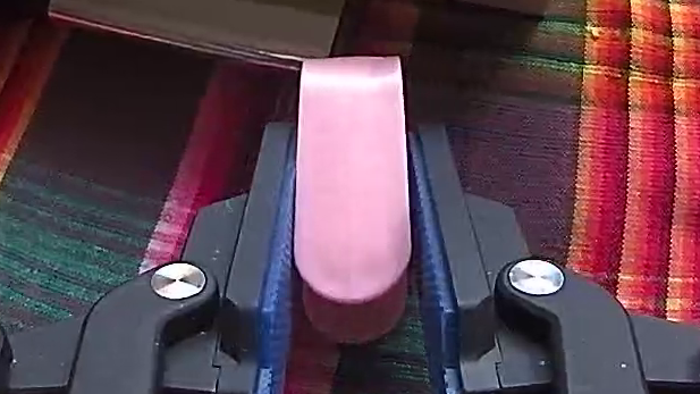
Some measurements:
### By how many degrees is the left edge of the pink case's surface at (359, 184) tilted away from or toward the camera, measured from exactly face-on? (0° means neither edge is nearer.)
1 degree toward the camera.

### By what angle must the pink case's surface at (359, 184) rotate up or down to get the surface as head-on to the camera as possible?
Turn it 24 degrees down.

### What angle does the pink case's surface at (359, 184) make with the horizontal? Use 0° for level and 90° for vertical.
4 degrees.

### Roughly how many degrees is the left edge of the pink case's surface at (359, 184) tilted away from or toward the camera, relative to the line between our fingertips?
0 degrees.

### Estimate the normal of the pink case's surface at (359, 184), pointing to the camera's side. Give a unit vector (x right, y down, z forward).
[0.01, -0.39, -0.92]

